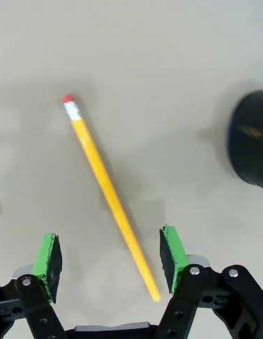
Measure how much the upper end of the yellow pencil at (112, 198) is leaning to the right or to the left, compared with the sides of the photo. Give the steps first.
Ends: upper (66, 95); lower (158, 301)
Result: 24 deg left
